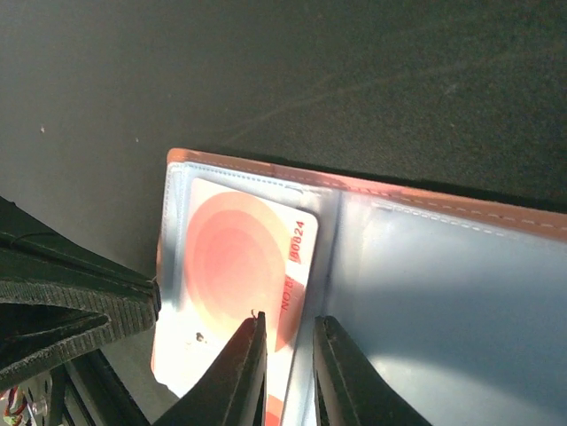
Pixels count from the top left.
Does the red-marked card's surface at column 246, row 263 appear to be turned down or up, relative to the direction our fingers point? up
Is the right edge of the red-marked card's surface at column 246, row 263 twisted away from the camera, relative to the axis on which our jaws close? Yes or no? no
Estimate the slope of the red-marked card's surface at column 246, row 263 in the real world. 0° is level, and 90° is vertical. 3 deg
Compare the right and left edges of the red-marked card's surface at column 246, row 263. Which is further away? the left edge
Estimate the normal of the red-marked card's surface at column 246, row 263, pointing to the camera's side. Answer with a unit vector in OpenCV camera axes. x=-0.61, y=0.06, z=-0.79
